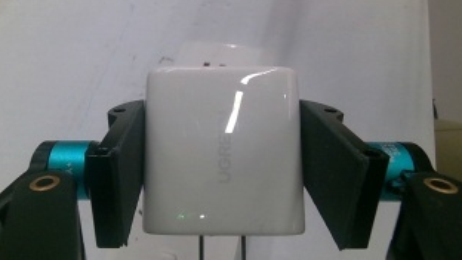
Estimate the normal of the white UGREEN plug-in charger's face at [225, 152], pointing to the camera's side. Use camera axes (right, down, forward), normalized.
(0.07, -0.14, -0.99)
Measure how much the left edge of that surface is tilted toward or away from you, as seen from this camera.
Toward by 3 degrees
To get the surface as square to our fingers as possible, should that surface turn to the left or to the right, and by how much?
Turn it right by 3 degrees
